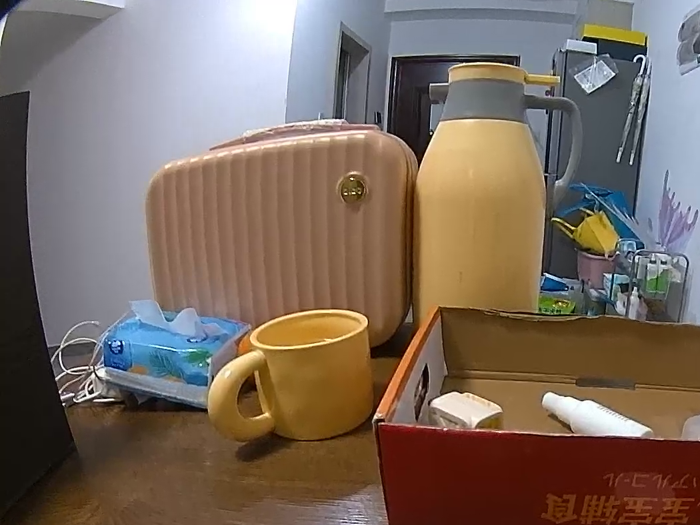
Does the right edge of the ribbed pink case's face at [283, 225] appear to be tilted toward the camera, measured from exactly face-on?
yep
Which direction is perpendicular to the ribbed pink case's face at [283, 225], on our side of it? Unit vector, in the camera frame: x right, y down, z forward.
[-0.24, 0.17, -0.96]
